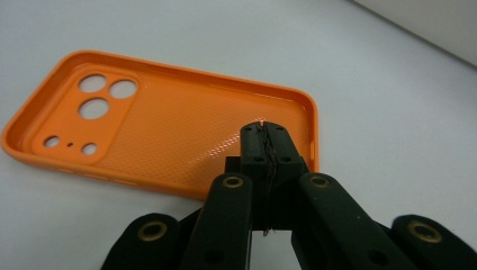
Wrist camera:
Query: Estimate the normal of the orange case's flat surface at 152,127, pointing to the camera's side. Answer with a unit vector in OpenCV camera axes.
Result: [0.09, -0.53, -0.85]
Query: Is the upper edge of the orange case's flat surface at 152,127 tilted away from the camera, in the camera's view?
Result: Yes
